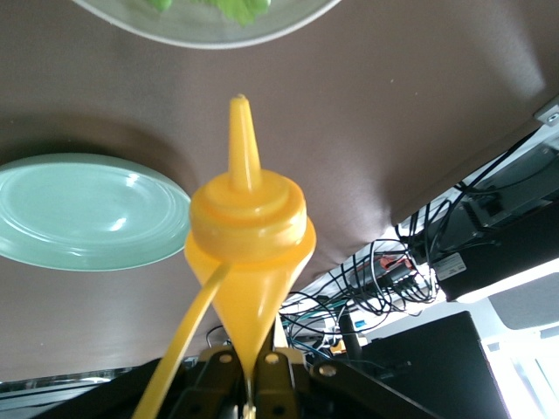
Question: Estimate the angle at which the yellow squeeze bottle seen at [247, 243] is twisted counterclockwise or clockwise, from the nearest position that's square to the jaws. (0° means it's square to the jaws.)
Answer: 0 degrees

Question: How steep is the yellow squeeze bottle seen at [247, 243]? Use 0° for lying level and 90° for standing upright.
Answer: 52 degrees

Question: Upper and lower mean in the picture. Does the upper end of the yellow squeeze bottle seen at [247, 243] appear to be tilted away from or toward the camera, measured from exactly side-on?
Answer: toward

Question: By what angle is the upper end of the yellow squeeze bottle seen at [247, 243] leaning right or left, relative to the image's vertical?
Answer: 1 degree left

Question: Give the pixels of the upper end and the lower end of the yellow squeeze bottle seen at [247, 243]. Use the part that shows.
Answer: [244, 95] and [250, 402]

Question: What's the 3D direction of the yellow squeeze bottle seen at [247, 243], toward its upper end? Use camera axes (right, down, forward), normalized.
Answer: x=-0.01, y=-1.00, z=-0.10

